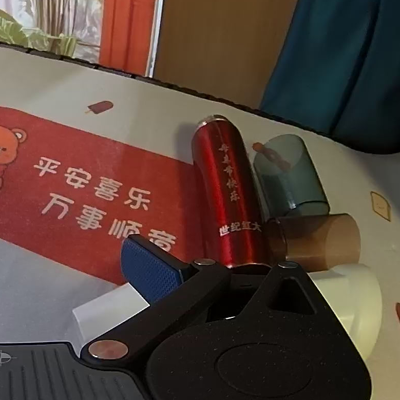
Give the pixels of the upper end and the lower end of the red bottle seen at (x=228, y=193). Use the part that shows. (x=213, y=115) and (x=237, y=271)
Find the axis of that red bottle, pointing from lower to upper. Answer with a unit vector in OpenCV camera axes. x=-0.08, y=-0.76, z=0.64
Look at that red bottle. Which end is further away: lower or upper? upper
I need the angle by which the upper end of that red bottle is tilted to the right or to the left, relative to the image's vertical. left by 9°
